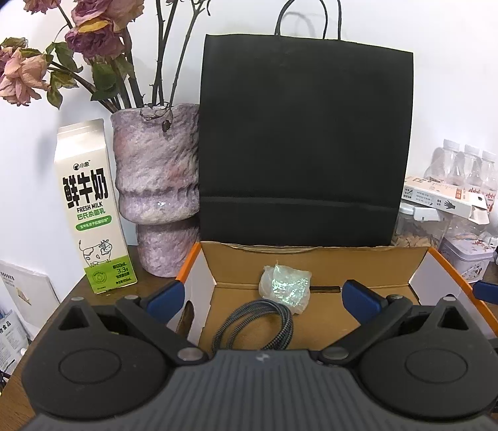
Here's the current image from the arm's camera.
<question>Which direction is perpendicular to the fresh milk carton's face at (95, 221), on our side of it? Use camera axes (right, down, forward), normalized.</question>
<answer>[0.52, 0.32, -0.79]</answer>
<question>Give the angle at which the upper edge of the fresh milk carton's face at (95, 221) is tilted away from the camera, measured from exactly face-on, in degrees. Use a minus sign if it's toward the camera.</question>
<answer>-20</answer>
